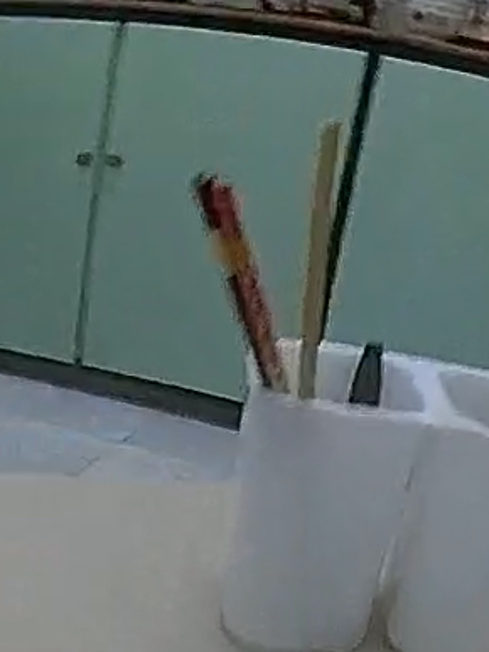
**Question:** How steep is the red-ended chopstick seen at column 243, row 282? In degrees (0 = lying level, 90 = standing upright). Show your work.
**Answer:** Ends: upper column 208, row 172; lower column 278, row 392
Axis, lower to upper (right, down, forward): (-0.24, -0.75, -0.61)
Up: (0.14, -0.95, -0.29)
Result: 59°.

